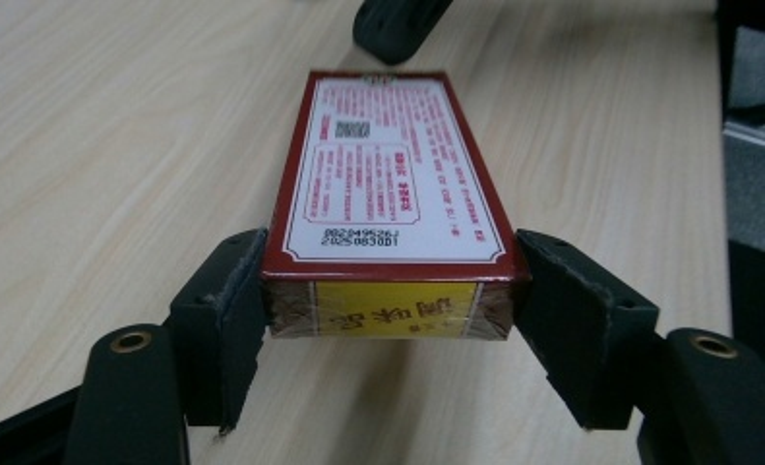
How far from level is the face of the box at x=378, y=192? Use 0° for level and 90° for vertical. 20°
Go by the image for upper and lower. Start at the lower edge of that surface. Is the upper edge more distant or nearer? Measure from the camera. more distant
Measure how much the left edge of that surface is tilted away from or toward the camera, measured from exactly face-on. 3° toward
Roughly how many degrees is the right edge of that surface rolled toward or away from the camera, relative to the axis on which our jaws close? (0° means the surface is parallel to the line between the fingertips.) 0°
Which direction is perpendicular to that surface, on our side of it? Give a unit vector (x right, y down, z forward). [0.04, -0.77, -0.64]
